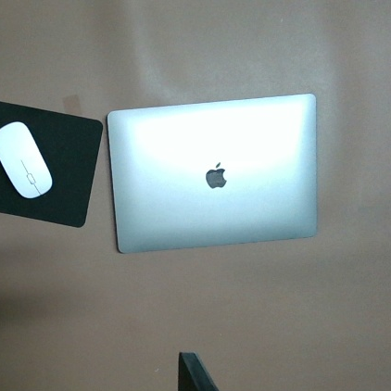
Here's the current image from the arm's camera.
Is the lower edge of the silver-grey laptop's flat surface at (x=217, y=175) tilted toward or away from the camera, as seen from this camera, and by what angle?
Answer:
1 degree away
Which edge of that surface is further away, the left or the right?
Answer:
right
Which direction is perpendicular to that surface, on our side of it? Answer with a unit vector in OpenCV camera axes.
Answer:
x=0.25, y=0.06, z=-0.97
